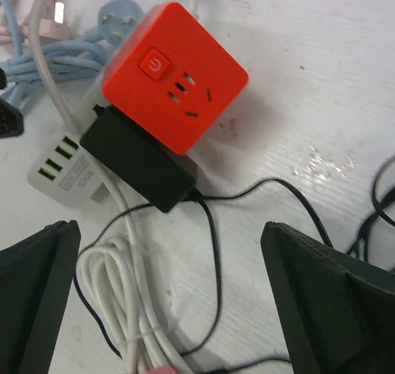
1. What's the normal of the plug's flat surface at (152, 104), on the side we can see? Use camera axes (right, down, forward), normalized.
[0.23, 0.43, -0.87]
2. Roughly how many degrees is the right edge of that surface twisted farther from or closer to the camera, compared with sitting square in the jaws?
farther by 10°
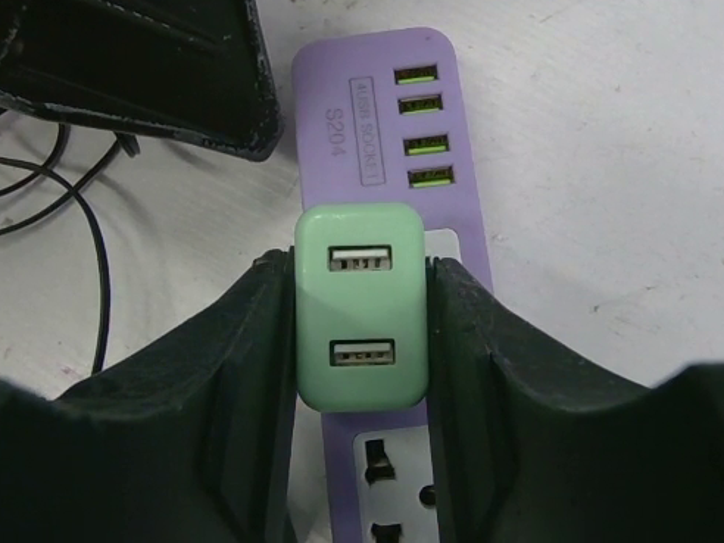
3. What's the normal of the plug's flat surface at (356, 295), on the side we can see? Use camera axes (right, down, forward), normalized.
[-0.02, -0.10, -0.99]
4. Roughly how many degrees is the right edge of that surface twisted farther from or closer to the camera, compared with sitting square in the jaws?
0°
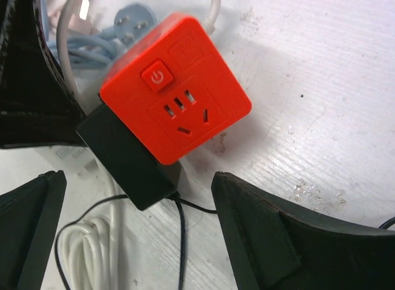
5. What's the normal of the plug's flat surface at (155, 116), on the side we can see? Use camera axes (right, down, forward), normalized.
[0.21, 0.44, -0.88]
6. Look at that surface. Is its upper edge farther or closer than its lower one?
closer
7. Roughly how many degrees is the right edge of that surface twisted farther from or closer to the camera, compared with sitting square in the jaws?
farther by 1°
